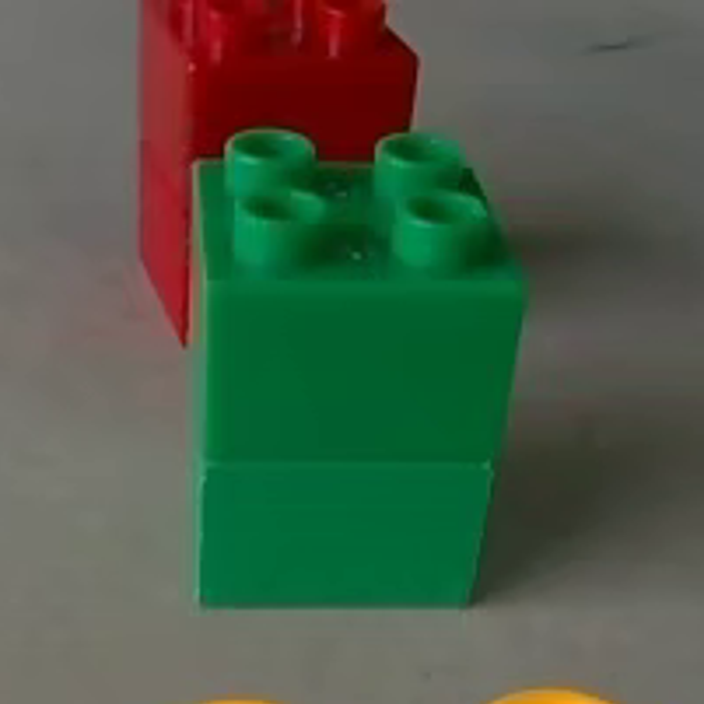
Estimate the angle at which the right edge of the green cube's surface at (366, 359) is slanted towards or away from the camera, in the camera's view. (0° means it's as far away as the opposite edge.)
6° away
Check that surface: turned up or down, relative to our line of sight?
down
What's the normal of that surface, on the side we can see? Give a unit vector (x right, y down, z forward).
(0.10, 0.36, -0.93)
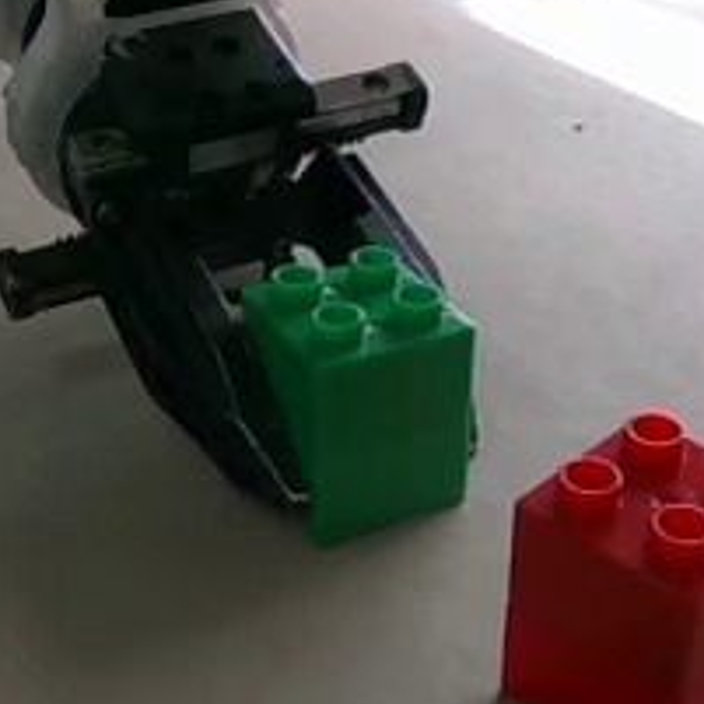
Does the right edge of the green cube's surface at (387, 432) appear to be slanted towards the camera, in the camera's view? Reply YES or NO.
NO
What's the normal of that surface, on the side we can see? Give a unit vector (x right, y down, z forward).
(0.32, 0.51, -0.80)
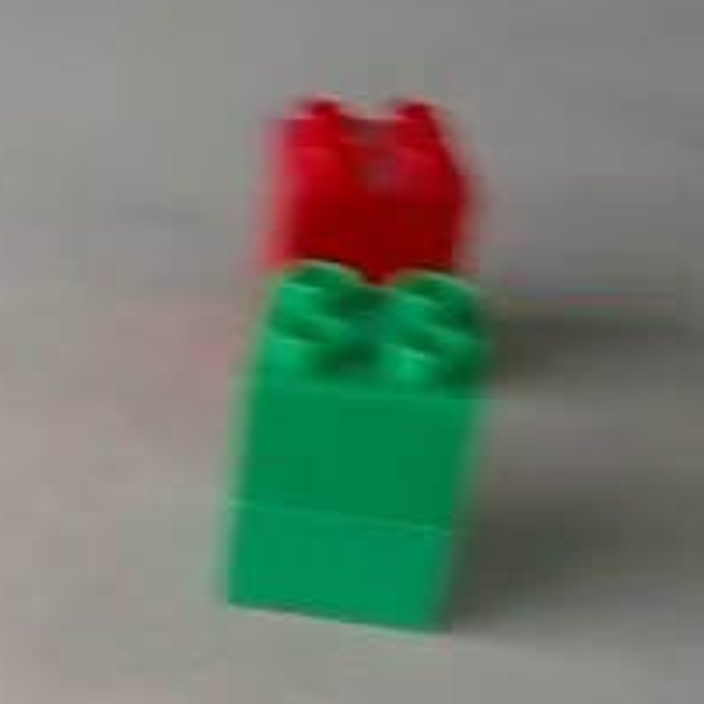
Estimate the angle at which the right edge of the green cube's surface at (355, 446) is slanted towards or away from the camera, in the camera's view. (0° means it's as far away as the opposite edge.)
0°
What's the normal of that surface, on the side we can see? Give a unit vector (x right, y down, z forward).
(0.00, 0.34, -0.94)
